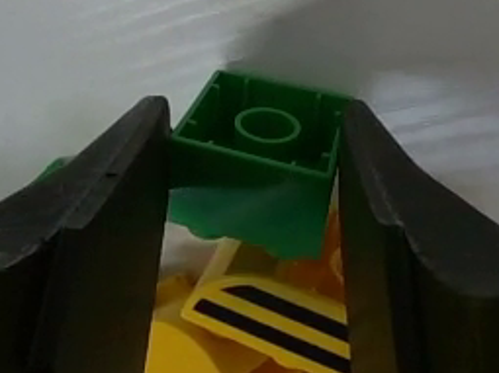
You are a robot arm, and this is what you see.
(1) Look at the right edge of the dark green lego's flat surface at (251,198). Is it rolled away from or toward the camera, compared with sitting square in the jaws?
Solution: Toward.
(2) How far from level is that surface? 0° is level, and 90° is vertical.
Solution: 6°.
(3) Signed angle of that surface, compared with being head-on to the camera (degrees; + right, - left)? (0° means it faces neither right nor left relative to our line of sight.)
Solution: -18
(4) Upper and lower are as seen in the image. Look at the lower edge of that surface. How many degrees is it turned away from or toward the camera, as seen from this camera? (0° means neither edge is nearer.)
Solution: 39° away.
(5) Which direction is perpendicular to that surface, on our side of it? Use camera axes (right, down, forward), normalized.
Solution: [-0.25, 0.60, -0.76]
